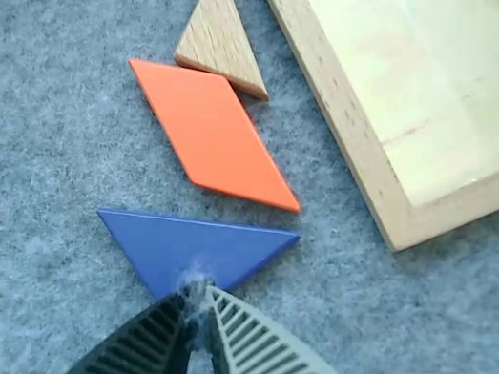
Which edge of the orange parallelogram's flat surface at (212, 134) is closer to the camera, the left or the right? The right edge.
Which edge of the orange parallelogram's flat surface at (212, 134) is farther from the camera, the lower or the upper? The upper edge.
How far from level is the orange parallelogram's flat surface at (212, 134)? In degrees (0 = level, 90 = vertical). 1°.
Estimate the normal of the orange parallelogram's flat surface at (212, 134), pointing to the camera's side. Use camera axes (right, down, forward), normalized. x=-0.12, y=-0.17, z=-0.98
